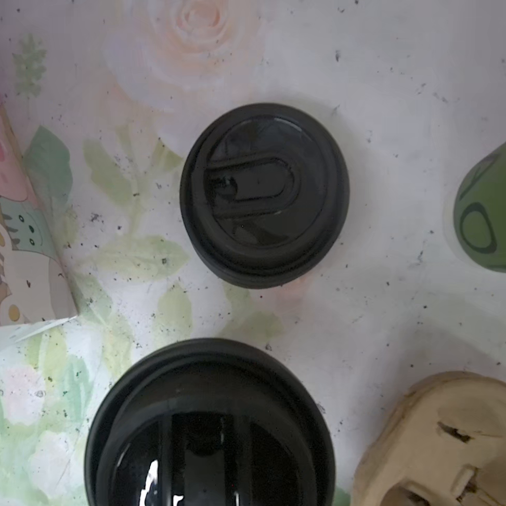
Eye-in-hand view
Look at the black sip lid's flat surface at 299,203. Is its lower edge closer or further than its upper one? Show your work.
Normal (right, down, forward): (0.01, -0.22, -0.98)
Result: Closer
